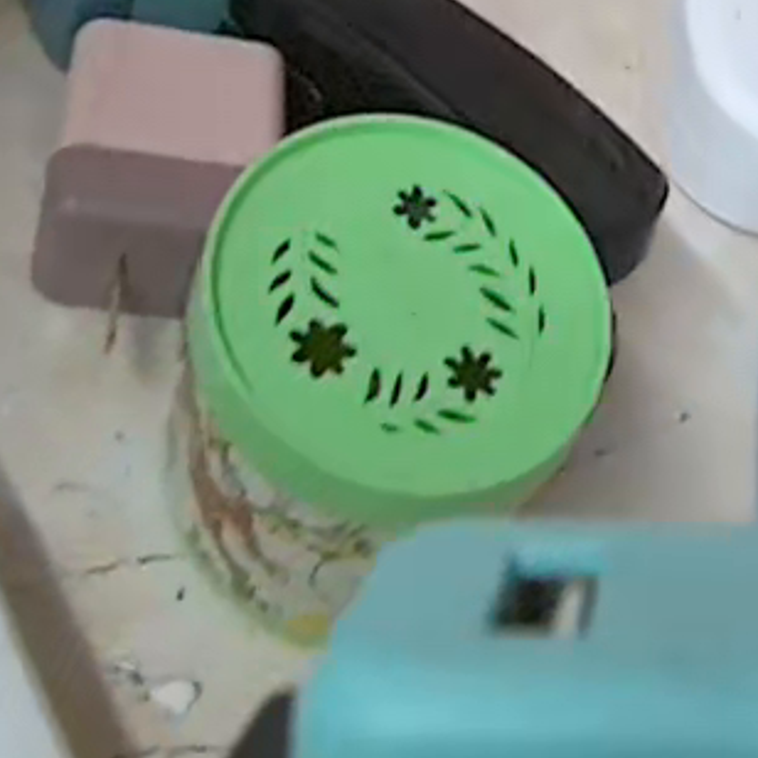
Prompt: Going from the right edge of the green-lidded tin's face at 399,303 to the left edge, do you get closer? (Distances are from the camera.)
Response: yes

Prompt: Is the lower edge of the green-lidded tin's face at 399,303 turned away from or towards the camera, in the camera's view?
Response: towards the camera

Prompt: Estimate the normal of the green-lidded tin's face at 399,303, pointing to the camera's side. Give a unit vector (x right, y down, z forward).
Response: [0.23, -0.53, -0.82]

